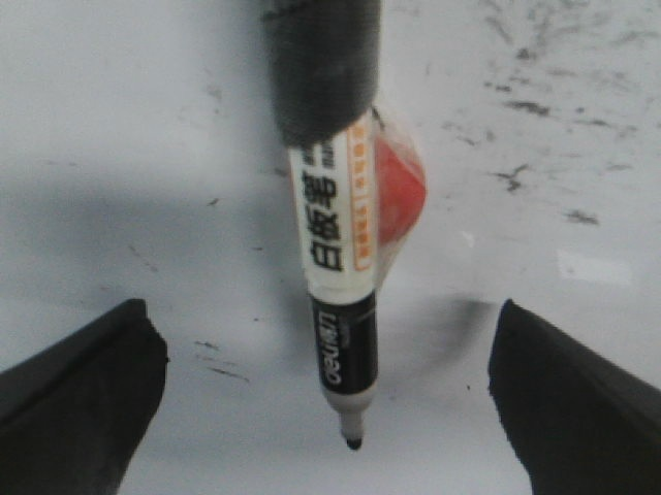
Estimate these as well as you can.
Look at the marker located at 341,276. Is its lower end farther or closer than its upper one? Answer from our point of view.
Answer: farther
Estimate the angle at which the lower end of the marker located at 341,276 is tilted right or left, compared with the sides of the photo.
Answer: 4° right
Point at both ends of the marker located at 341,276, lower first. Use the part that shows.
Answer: 354,449 and 329,116
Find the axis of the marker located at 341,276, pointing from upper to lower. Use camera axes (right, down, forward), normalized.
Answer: (0.07, 0.82, 0.57)
